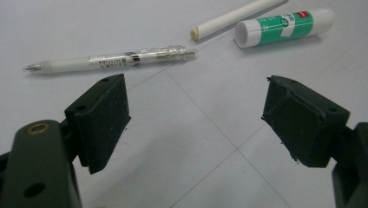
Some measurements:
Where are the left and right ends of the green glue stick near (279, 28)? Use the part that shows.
(235, 36) and (333, 19)

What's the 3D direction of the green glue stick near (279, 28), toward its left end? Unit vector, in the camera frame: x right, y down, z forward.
(-0.96, 0.22, -0.15)

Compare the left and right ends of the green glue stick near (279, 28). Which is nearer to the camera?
The left end

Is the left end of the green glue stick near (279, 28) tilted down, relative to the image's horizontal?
Yes

